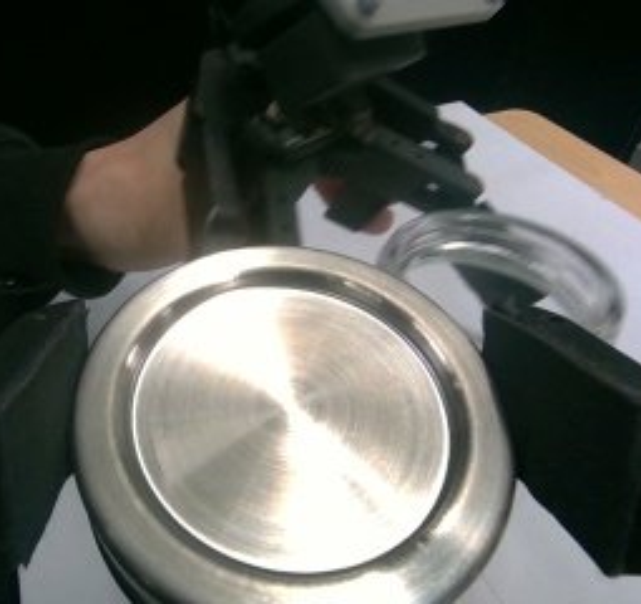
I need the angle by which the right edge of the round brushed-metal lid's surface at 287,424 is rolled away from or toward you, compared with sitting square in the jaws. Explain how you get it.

Normal (right, down, forward): x=0.18, y=-0.56, z=-0.81
Line between the fingertips: x=0.99, y=0.01, z=0.16
Result: Away from me by 3°

